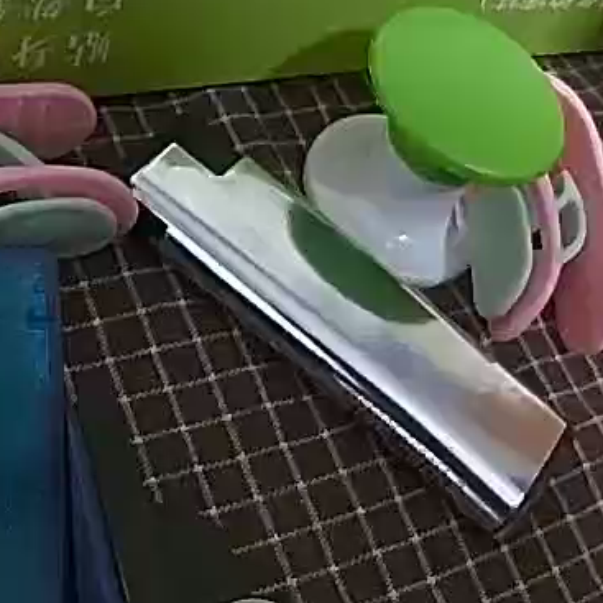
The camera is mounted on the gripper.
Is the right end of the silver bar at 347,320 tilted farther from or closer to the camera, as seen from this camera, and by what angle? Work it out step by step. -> Ends: right 539,487; left 149,156
Axis, left to right (right, down, forward): (0.77, 0.64, -0.09)
Result: 3 degrees closer
